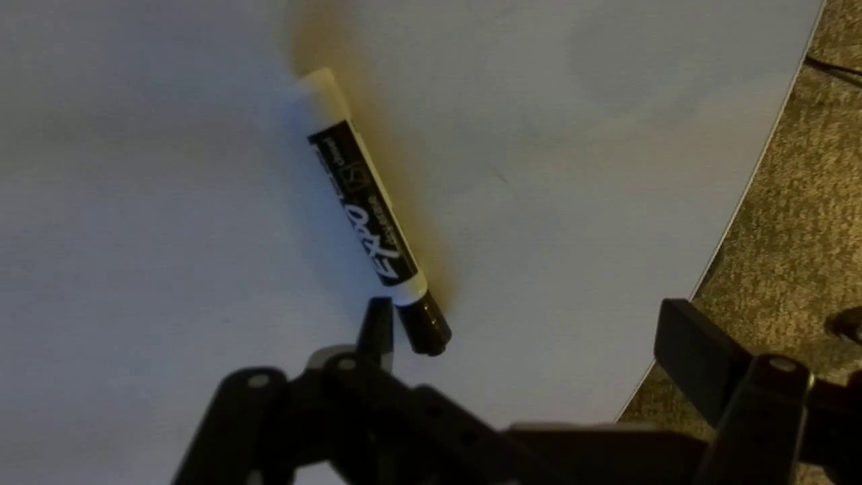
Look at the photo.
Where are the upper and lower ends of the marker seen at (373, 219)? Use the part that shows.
(303, 76) and (439, 354)
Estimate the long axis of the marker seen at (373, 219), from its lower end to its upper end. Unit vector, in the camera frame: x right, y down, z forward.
x=-0.39, y=-0.86, z=-0.33
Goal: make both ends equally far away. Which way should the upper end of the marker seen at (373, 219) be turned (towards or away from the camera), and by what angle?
Turn it away from the camera by 16°.
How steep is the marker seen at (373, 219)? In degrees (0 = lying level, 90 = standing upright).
2°.
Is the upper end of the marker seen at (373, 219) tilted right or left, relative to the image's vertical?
Left.
